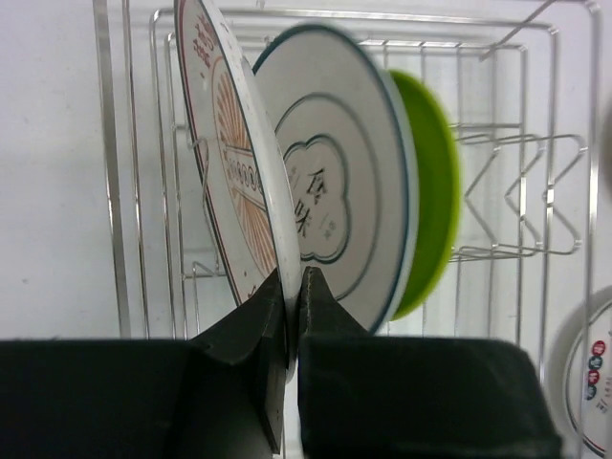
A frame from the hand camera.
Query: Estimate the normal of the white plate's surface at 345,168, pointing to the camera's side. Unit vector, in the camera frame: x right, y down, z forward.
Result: [-0.74, 0.10, -0.66]
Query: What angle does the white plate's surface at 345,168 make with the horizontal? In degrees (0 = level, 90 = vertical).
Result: 55°
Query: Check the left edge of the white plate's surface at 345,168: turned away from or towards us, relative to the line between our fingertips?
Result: away
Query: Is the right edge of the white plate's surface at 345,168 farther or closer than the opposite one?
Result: closer
